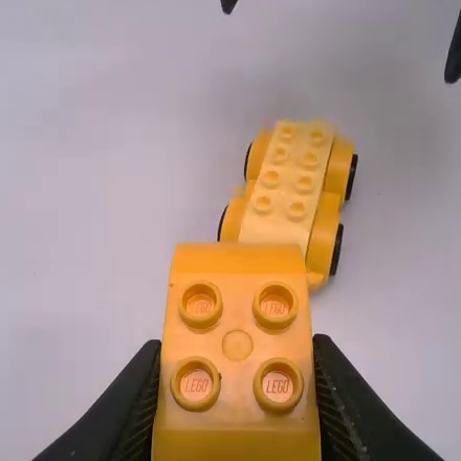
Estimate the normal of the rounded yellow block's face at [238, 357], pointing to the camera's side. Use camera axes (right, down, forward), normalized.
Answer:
x=-0.03, y=-0.51, z=-0.86
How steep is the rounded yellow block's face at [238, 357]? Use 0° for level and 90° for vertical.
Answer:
5 deg
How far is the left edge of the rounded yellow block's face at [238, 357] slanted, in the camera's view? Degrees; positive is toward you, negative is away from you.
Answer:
-1
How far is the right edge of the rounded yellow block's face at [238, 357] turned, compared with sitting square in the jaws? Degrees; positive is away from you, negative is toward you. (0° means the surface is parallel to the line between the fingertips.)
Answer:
-1
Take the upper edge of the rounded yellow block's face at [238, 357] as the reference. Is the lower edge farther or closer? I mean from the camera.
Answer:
closer
